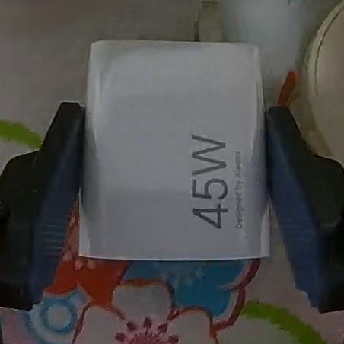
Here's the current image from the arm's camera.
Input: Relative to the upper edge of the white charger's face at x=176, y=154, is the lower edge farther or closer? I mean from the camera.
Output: Closer
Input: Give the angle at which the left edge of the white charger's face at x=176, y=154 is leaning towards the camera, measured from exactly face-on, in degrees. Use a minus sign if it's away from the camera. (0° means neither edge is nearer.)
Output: -1
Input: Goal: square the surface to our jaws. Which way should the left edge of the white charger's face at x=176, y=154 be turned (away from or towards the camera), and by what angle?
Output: Turn it towards the camera by 2 degrees
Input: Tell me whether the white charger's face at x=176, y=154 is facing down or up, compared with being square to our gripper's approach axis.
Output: Up
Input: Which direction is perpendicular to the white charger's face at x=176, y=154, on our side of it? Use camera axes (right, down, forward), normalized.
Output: (-0.02, -0.12, -0.99)
